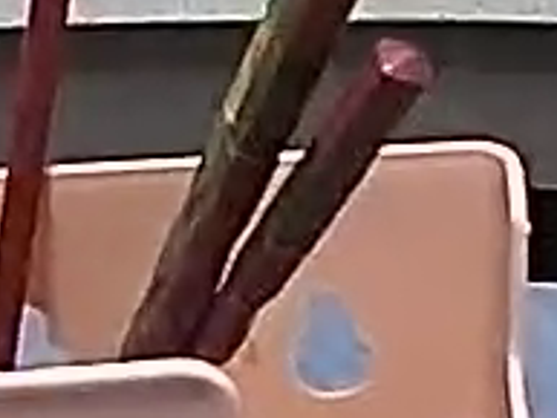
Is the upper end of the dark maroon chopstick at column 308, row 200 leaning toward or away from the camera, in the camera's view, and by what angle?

48 degrees toward

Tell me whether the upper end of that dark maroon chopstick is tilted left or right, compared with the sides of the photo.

right

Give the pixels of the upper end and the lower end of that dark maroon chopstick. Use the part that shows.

column 416, row 45 and column 201, row 357

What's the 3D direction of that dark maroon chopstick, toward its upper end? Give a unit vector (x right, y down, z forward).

(0.37, -0.56, -0.74)

